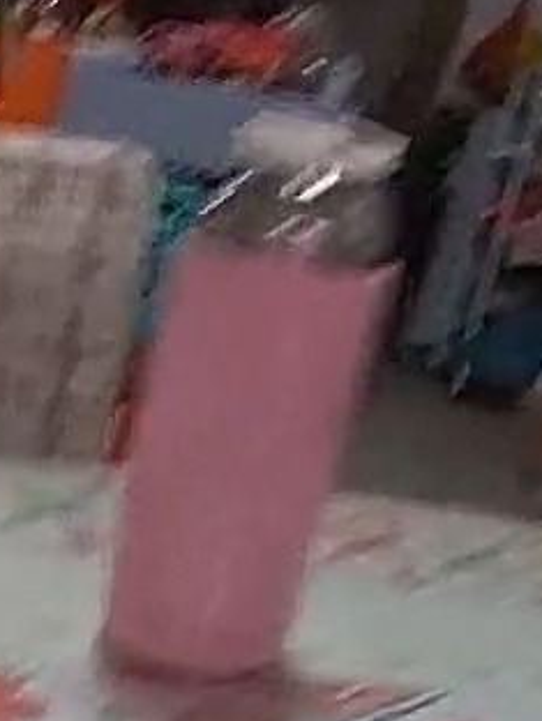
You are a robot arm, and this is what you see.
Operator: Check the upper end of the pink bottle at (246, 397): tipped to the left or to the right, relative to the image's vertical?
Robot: right
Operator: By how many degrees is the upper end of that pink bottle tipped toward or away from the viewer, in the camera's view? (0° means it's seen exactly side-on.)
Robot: toward by 13°
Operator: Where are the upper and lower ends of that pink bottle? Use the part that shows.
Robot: (321, 120) and (187, 682)
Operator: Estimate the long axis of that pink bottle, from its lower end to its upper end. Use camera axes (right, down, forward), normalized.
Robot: (0.20, -0.96, -0.19)
